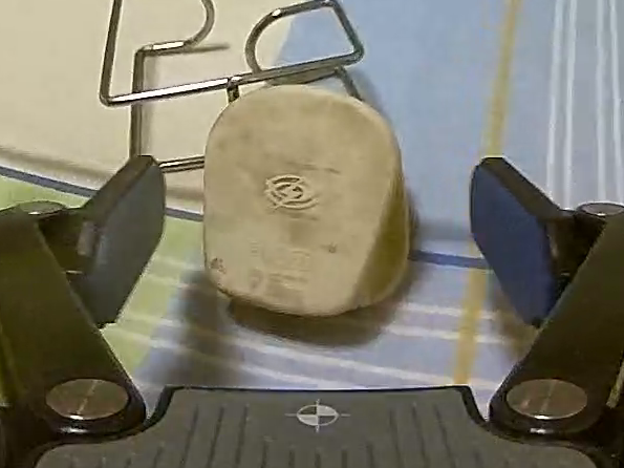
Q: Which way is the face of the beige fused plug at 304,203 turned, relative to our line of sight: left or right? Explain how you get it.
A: Normal (right, down, forward): [-0.23, -0.06, -0.97]
Result: left
